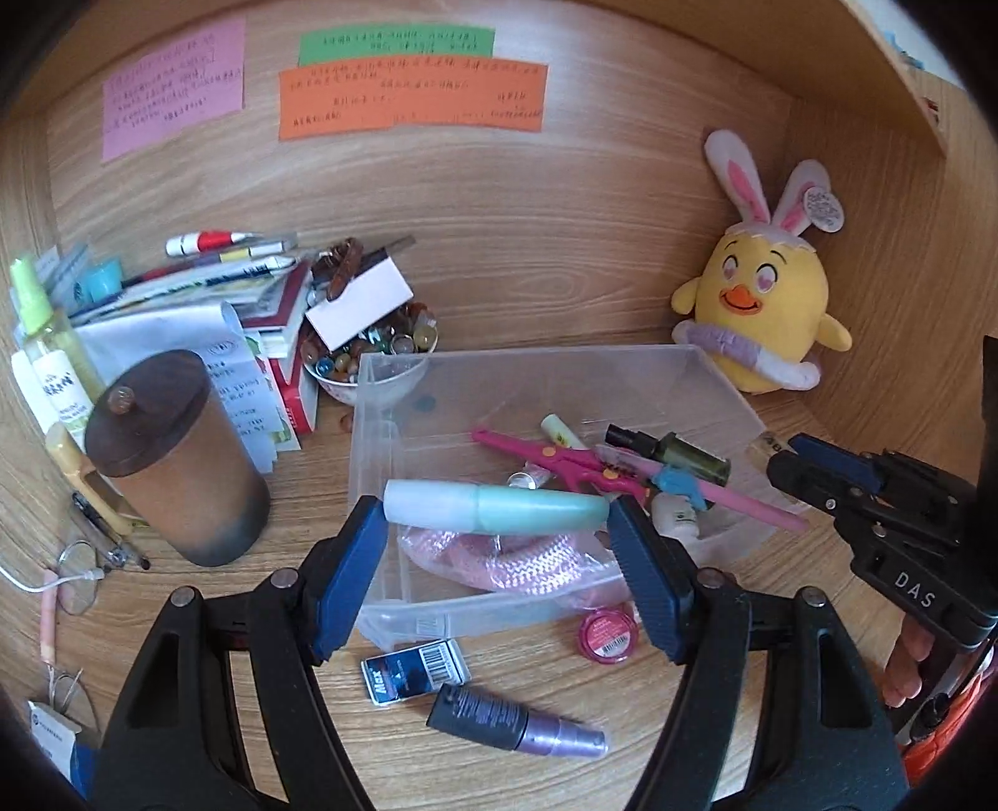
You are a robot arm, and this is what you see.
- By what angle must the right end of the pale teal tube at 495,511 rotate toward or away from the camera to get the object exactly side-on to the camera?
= Turn it 3 deg toward the camera.
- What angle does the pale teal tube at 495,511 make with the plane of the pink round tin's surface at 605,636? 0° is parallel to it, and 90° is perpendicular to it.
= 0 deg.
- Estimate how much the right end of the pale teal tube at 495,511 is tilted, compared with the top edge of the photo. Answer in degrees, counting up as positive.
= -4
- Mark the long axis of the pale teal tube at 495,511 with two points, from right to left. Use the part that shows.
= 608,516 and 381,498
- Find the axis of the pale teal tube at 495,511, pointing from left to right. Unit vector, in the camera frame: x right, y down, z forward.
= (1.00, 0.09, 0.04)
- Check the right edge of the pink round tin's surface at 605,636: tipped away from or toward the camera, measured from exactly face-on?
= Away.
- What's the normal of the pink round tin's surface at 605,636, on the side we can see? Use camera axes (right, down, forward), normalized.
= (0.09, -0.65, -0.76)
